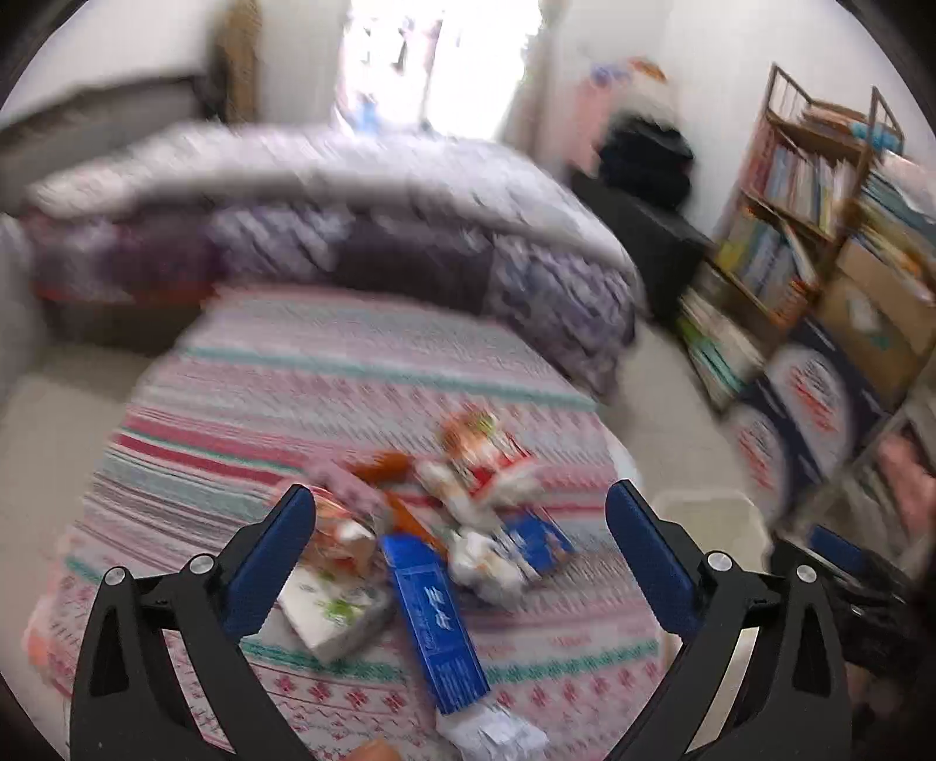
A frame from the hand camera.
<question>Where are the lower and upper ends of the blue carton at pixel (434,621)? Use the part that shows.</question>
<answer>(468,708) and (404,530)</answer>
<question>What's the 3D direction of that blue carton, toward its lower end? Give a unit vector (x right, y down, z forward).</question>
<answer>(0.34, 0.72, -0.60)</answer>
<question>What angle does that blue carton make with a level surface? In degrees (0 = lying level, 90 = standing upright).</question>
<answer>2 degrees</answer>
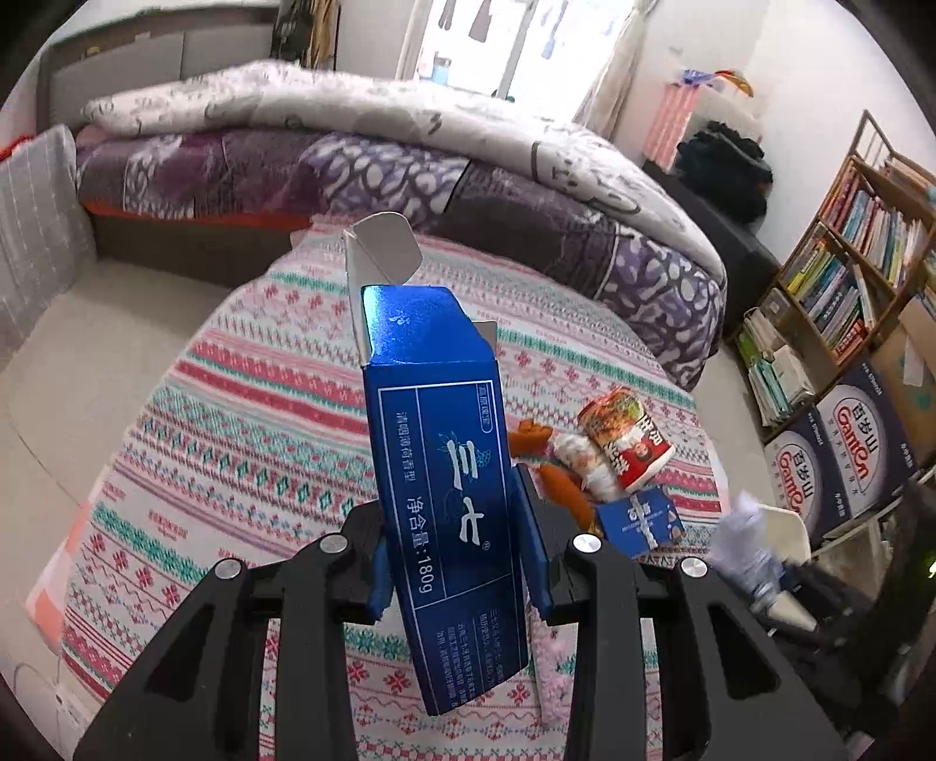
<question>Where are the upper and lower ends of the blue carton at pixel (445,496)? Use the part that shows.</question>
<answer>(416,277) and (483,709)</answer>
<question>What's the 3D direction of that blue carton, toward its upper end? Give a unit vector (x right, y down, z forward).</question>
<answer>(-0.14, -0.99, 0.08)</answer>
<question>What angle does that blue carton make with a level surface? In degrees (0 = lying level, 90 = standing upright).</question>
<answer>30 degrees</answer>
